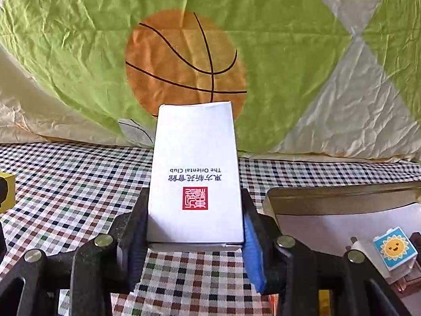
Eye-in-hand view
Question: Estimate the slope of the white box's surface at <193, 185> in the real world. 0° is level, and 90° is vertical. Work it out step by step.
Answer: Normal (right, down, forward): [0.05, -0.51, -0.86]
Up: [0.09, -0.87, -0.49]
Result: 30 degrees.

